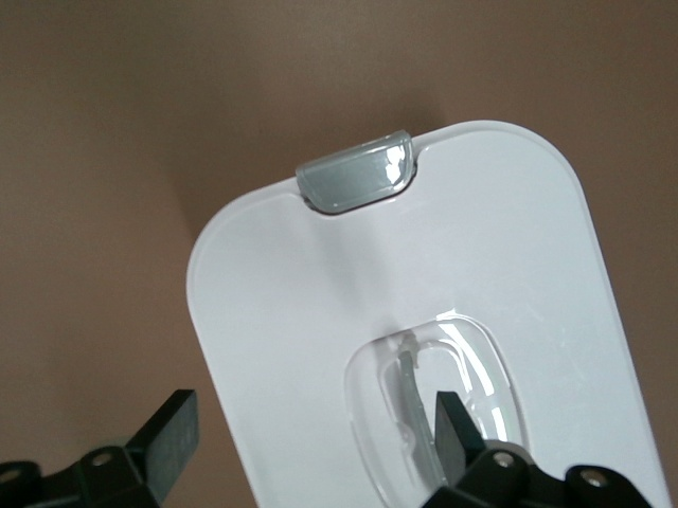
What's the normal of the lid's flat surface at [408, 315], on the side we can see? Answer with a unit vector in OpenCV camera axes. x=-0.03, y=0.10, z=-0.99
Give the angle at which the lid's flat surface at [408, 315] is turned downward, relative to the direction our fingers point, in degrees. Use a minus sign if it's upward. 1
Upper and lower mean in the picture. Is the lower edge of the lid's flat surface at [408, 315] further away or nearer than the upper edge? further away
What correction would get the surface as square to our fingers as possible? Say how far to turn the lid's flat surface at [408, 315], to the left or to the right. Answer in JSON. {"turn": "right", "degrees": 1}
